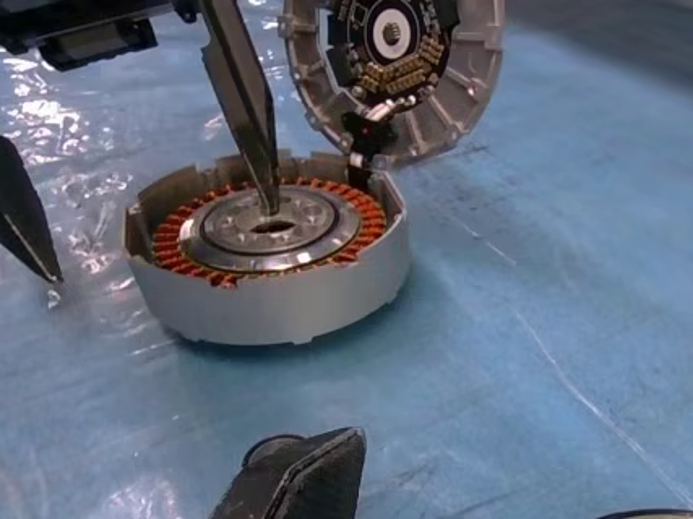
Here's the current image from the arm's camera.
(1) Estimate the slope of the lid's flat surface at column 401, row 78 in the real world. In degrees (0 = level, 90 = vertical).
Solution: 73°
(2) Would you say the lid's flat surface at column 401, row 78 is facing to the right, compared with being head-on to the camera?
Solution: nope
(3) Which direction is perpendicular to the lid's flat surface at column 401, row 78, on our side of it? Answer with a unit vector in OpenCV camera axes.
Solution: (-0.30, 0.26, -0.92)
